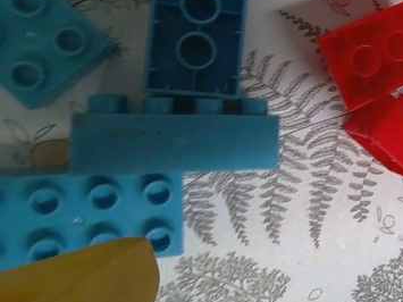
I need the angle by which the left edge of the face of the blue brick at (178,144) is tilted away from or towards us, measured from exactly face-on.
0°.
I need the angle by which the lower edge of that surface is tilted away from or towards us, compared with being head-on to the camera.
7° away from us.
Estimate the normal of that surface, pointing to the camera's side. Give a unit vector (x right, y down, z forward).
x=0.04, y=0.14, z=-0.99
